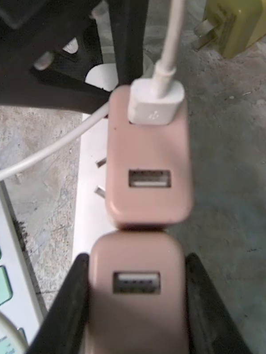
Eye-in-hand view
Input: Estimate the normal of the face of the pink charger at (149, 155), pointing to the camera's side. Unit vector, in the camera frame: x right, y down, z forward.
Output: x=0.01, y=-0.16, z=-0.99
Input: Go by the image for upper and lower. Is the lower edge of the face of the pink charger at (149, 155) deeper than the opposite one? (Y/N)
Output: N
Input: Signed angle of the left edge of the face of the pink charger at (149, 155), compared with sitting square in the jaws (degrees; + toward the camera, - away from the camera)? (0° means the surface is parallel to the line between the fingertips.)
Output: 0
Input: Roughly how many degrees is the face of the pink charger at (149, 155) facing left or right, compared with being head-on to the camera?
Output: right by 3°
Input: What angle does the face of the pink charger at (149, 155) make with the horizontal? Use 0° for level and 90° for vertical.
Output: 4°
